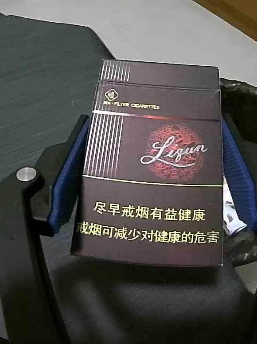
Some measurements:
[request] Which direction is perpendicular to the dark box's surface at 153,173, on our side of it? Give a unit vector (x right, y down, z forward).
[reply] x=-0.08, y=-0.26, z=-0.96
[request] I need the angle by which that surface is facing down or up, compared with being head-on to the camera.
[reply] 15 degrees up
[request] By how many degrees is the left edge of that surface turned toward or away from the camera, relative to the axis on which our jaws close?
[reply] 1 degree away
